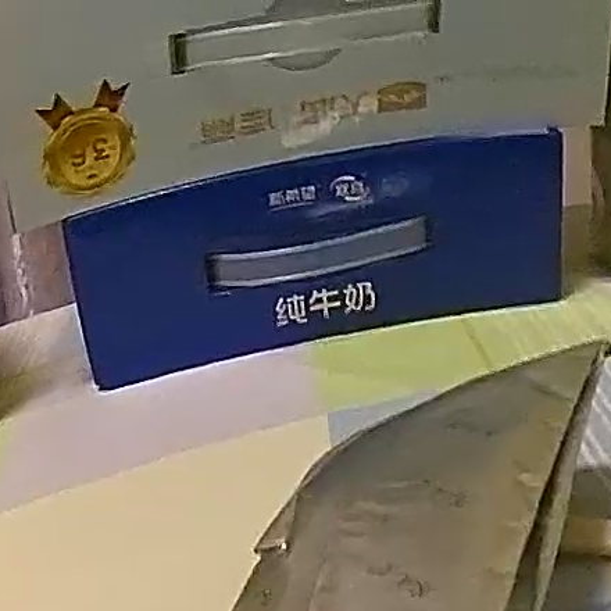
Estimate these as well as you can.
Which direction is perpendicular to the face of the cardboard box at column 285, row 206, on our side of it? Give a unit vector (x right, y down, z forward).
[0.06, 0.26, -0.96]
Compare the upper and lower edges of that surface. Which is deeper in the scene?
The lower edge
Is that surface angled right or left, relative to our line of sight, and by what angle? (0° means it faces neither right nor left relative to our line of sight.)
2 deg right
